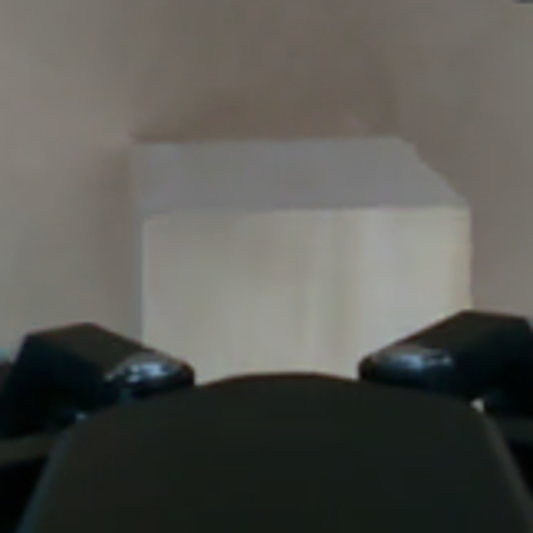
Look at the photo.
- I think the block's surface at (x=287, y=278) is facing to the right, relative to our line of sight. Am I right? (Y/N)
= Y
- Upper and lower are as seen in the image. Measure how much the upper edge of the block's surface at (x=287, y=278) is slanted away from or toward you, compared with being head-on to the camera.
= 16° toward me
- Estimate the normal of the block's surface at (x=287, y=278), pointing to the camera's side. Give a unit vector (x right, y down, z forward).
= (0.13, 0.27, -0.95)
